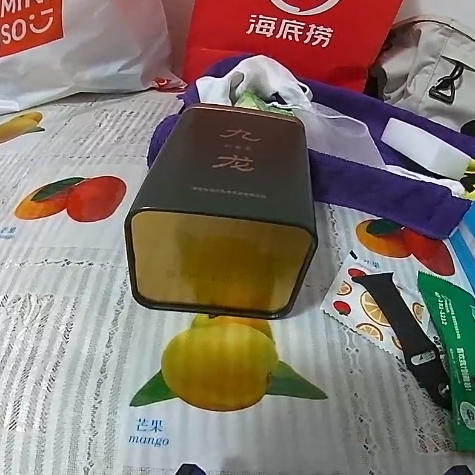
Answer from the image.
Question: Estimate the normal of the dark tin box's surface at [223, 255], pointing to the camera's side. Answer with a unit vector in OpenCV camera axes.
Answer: (-0.05, 0.65, -0.76)

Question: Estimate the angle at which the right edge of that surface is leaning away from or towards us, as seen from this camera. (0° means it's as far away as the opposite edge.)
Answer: 6° towards.

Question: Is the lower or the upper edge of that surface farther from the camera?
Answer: Lower.

